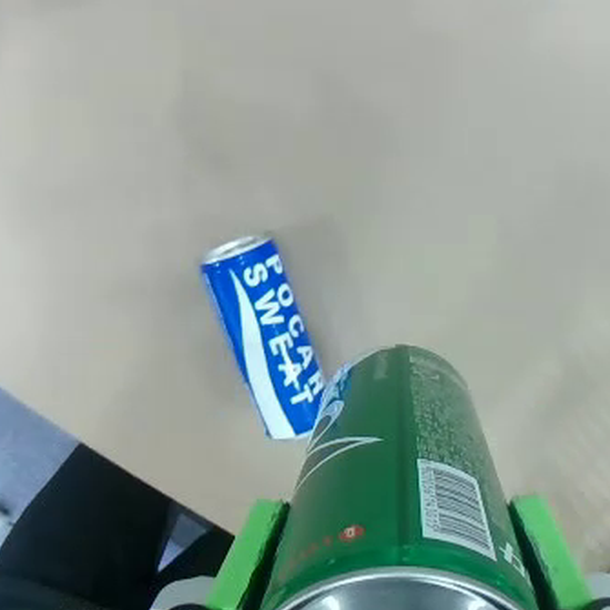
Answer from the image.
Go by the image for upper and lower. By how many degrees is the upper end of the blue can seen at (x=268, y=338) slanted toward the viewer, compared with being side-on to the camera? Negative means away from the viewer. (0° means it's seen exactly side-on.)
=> 14
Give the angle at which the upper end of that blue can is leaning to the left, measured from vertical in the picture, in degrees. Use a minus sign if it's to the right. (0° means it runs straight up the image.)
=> 18
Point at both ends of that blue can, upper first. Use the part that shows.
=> (x=237, y=240) and (x=300, y=437)
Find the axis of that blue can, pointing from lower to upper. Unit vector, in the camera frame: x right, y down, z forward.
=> (-0.28, -0.94, -0.20)
